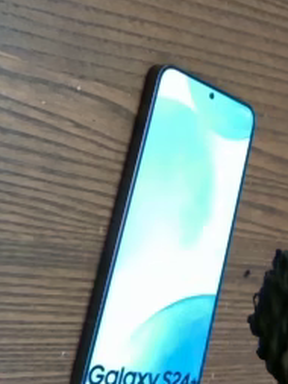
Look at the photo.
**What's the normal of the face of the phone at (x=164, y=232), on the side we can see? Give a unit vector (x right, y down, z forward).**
x=0.65, y=0.12, z=-0.75

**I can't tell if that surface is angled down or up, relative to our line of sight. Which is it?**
Down

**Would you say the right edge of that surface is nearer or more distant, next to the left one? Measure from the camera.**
More distant

